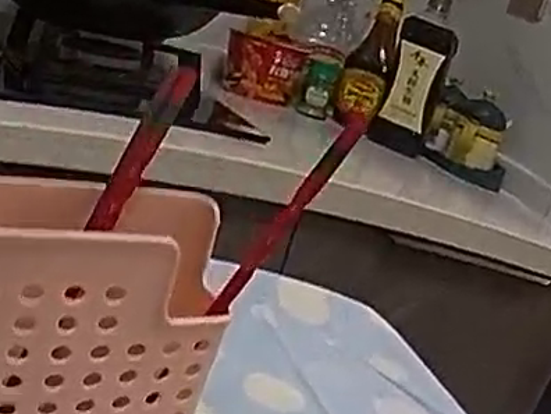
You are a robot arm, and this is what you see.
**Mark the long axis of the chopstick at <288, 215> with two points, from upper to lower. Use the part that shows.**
<366, 114> and <209, 317>

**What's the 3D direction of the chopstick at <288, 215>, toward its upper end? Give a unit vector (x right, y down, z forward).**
[0.60, -0.79, 0.14]

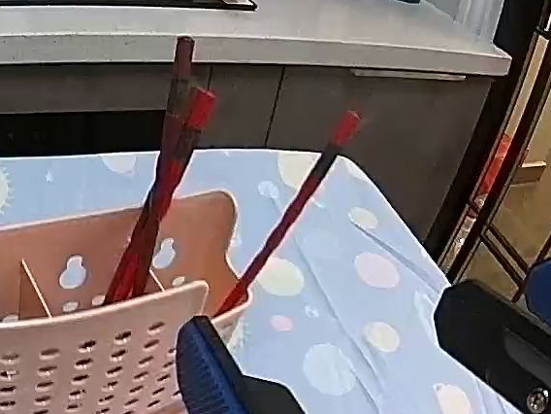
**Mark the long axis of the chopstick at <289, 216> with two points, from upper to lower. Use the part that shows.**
<354, 111> and <218, 318>

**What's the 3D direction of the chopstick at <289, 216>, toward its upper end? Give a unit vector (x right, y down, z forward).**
[0.56, -0.82, -0.12]

